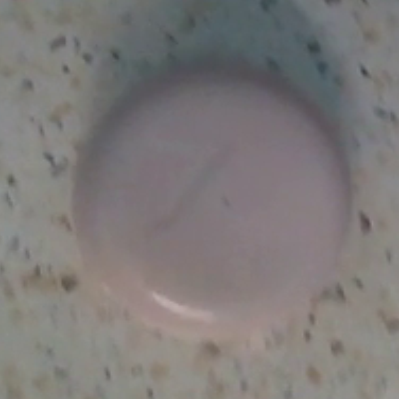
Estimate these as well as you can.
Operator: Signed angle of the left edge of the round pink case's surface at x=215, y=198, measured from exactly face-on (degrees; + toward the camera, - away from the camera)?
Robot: 4
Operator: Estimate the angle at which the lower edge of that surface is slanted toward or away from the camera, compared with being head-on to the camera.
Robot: Toward by 2°
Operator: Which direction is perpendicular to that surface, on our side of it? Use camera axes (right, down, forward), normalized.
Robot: x=0.06, y=-0.03, z=-1.00
